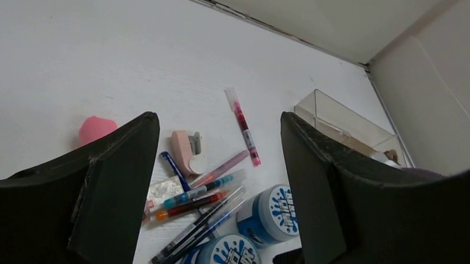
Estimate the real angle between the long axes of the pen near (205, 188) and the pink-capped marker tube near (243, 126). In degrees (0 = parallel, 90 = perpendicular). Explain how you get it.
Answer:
Ends: right (245, 171); left (163, 206)
Axis, left to right (right, down, forward): (0.61, -0.15, 0.77)
Other ends: upper (228, 88); lower (258, 165)
Other axis, lower to upper: (-0.33, -0.88, 0.35)
Result: 78 degrees
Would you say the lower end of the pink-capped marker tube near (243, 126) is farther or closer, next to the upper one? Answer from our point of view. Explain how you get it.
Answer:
Ends: lower (258, 165); upper (228, 88)
Axis, upper to lower (right, down, forward): (0.33, 0.88, -0.35)
Result: closer
